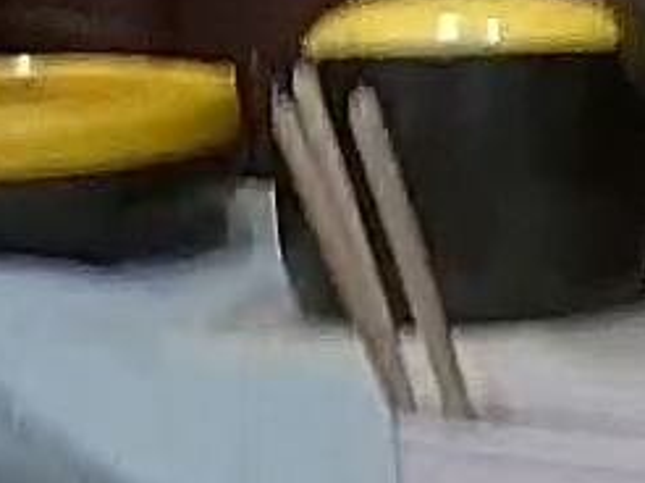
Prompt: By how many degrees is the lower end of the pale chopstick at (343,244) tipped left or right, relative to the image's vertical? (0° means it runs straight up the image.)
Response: 20 degrees right

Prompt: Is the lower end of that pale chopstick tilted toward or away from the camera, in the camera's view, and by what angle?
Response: 4 degrees away

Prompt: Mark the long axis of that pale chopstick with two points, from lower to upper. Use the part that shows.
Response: (406,416) and (283,71)

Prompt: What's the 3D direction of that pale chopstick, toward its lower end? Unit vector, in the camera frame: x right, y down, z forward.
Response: [0.35, 0.94, 0.06]

